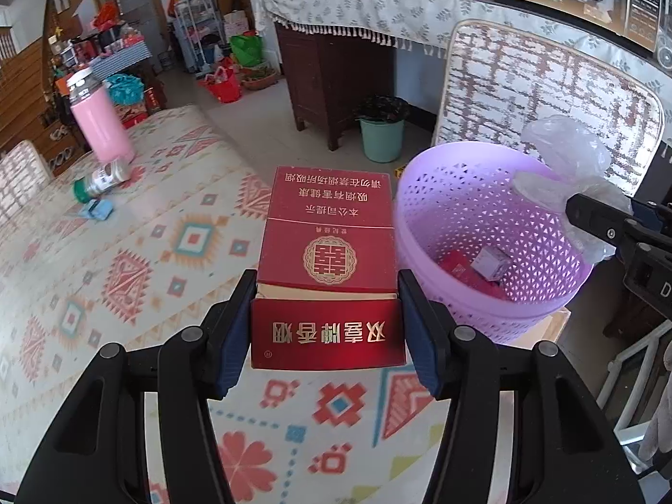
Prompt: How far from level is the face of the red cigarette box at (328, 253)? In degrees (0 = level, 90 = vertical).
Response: 16 deg

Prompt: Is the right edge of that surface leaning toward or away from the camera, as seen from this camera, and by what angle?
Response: away by 5 deg

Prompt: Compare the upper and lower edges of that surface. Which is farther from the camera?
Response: upper

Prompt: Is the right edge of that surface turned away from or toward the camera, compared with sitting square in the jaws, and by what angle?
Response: away by 4 deg

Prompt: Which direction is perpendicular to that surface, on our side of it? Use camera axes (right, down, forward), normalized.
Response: x=0.10, y=-0.42, z=-0.90

